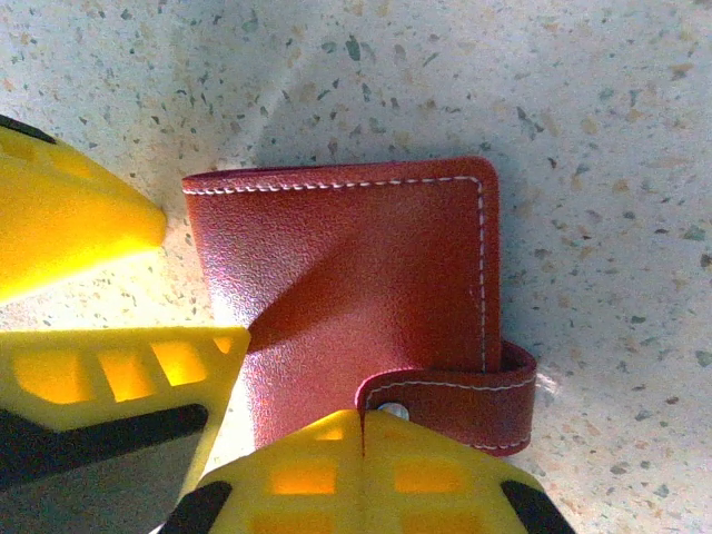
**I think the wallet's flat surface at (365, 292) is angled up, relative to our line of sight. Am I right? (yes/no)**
no

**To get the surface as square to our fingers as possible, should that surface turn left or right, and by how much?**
turn it 21 degrees right

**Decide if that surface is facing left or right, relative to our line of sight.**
left

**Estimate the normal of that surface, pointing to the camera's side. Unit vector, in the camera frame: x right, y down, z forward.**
x=-0.36, y=0.35, z=-0.86

